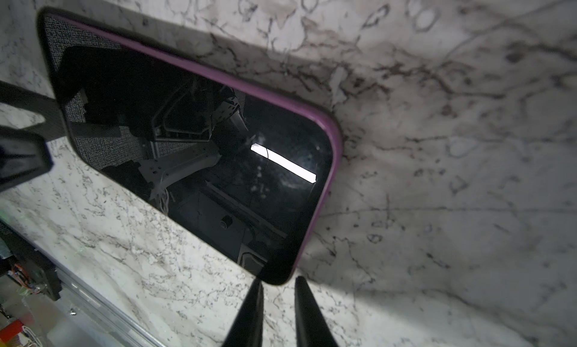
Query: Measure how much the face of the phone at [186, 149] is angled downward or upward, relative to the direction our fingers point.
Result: upward by 5 deg
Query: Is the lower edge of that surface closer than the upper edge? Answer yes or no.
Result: no
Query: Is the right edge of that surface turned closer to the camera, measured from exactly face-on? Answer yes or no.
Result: yes
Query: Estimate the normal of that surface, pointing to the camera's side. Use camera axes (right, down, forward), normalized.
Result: (-0.31, 0.35, -0.88)
